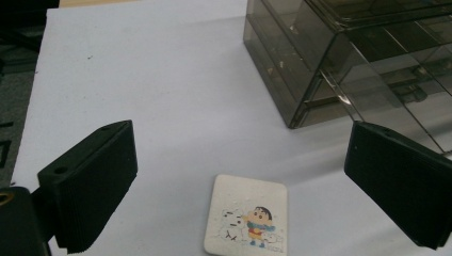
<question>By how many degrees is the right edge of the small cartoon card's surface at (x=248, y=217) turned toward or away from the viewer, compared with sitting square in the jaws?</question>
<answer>away from the viewer by 1°</answer>
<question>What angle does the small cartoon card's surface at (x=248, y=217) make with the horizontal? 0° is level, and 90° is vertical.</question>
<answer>1°</answer>
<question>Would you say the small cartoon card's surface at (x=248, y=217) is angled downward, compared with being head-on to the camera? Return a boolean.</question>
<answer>false</answer>
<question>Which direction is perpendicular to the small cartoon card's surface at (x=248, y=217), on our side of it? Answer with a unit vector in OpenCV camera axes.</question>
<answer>(0.02, -0.54, -0.84)</answer>
